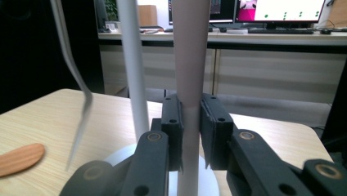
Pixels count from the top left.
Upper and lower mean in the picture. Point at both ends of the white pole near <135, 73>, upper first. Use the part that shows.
<127, 0> and <142, 140>
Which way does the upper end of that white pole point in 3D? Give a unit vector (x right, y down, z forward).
[-0.02, -0.91, -0.42]
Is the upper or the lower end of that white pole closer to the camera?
upper
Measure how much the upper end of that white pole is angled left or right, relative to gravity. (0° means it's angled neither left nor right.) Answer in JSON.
{"direction": "none", "degrees": 0}
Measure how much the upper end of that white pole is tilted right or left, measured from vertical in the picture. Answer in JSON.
{"direction": "left", "degrees": 6}
